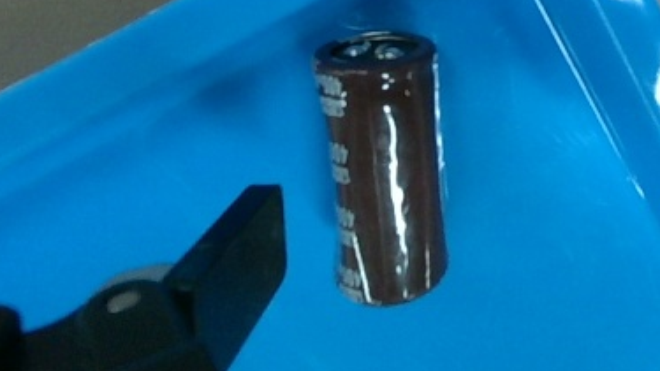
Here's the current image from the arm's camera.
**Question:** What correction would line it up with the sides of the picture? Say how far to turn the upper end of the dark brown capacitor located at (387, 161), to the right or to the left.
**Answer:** turn it 3 deg to the right

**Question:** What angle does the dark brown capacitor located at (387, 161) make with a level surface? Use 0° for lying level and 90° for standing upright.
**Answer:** 0 deg

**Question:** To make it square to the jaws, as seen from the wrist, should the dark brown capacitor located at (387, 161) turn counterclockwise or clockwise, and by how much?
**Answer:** 0 deg

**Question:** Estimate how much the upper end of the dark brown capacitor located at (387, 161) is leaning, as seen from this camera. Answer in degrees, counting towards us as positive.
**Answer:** 27

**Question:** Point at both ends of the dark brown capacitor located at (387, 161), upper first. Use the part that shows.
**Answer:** (380, 32) and (395, 303)

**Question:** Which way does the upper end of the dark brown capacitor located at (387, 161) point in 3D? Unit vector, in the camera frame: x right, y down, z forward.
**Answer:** (-0.10, -0.89, -0.45)

